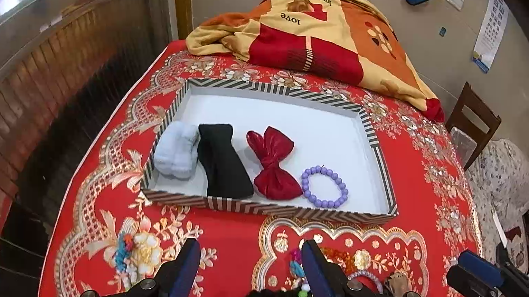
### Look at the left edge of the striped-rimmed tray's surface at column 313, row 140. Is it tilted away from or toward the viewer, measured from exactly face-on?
toward the viewer

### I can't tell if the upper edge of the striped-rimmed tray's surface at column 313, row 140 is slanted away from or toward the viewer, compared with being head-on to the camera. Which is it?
away from the viewer

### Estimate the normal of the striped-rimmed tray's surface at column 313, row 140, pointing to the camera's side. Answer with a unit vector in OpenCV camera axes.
(0.15, -0.64, -0.76)

